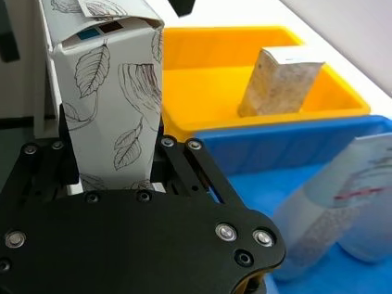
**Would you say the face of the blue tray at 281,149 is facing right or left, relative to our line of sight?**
Right.

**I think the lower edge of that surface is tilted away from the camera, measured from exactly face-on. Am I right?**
Yes.

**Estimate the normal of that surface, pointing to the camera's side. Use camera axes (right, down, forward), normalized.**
x=0.40, y=0.70, z=-0.58

